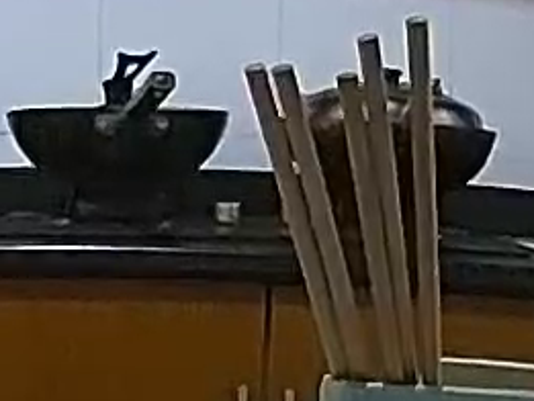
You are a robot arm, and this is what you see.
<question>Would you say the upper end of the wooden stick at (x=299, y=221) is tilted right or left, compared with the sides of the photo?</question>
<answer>left</answer>
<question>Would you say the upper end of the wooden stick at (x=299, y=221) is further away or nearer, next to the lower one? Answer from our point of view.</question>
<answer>nearer</answer>
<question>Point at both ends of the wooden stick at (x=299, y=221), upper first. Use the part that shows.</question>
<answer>(x=252, y=66) and (x=344, y=377)</answer>
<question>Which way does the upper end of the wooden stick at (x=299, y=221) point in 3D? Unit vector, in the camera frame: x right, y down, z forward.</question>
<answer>x=-0.27, y=-0.89, z=-0.37</answer>
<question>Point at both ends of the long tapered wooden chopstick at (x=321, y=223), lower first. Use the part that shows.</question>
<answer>(x=362, y=380) and (x=277, y=67)</answer>
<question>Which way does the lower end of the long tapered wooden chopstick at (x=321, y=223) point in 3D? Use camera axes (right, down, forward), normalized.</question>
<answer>x=0.25, y=0.89, z=0.37</answer>
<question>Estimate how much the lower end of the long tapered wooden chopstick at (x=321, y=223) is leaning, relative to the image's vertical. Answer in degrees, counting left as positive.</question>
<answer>-15</answer>
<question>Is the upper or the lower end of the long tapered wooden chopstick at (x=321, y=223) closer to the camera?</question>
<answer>the upper end</answer>
